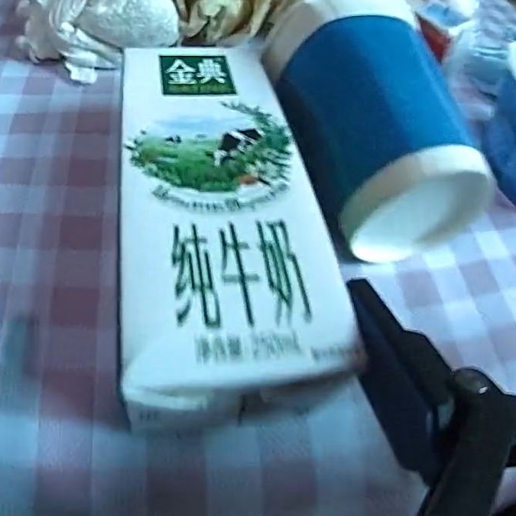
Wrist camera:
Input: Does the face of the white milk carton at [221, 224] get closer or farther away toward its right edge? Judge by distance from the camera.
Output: Farther away
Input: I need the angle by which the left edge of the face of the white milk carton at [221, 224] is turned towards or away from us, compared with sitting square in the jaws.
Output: 1° towards
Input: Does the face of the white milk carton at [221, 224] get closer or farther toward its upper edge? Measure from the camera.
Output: Farther
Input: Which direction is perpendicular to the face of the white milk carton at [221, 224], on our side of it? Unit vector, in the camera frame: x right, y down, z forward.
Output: x=0.18, y=-0.58, z=-0.79
